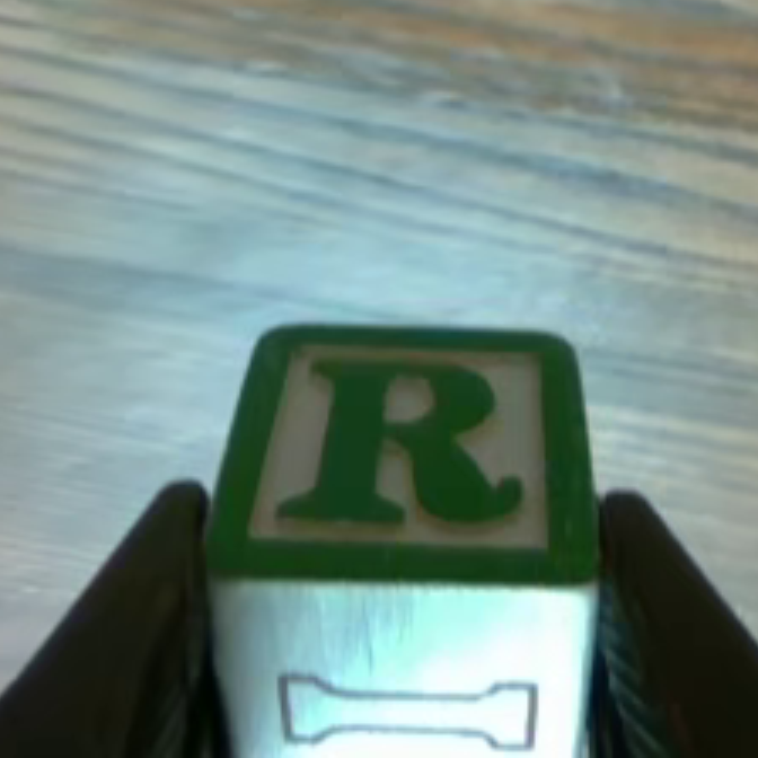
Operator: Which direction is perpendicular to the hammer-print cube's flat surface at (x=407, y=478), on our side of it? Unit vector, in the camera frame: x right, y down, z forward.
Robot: x=-0.04, y=-0.75, z=-0.67
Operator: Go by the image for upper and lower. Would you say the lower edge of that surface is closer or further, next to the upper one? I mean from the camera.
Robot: Closer.
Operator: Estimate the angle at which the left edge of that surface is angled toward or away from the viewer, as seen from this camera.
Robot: 2° away.
